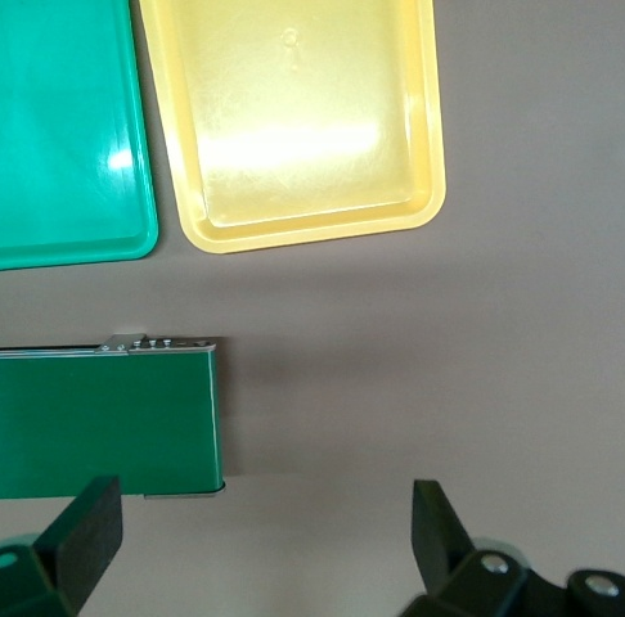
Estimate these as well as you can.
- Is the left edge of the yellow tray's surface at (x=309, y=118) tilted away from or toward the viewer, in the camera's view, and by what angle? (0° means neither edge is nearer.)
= toward the viewer by 2 degrees
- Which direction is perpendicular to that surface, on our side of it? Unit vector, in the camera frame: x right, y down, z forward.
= [0.05, 0.22, -0.97]
